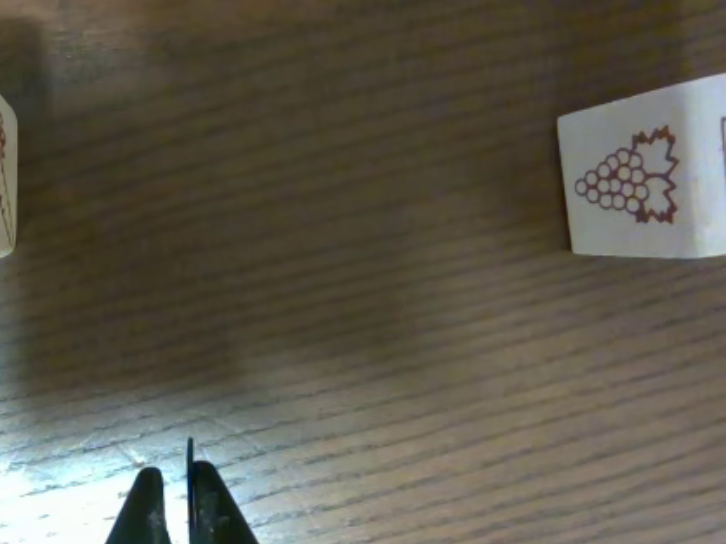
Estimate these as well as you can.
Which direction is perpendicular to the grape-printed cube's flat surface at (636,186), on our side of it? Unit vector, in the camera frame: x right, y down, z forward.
(-0.91, 0.19, -0.36)
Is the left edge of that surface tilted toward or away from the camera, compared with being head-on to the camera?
away
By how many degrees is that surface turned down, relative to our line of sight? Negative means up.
11
